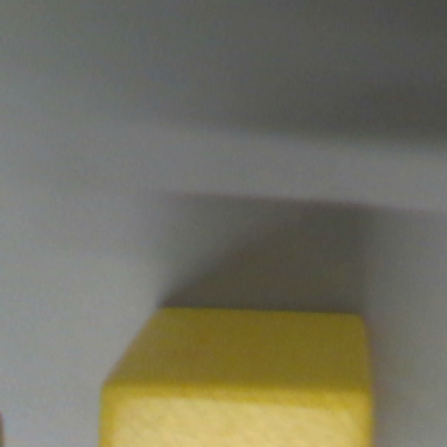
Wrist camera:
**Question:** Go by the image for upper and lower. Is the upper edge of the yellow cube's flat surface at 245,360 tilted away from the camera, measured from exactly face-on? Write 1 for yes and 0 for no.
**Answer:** 1

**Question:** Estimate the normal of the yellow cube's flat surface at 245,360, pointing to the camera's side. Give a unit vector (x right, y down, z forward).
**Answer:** [0.02, -0.98, -0.19]

